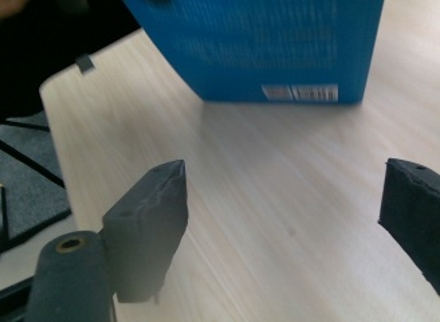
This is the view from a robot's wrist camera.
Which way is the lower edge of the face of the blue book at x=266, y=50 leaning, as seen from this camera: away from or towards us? away
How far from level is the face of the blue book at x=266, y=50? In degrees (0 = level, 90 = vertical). 78°
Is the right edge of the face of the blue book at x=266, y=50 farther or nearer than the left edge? nearer
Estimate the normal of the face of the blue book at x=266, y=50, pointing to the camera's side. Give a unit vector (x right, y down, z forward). [-0.21, 0.93, -0.31]
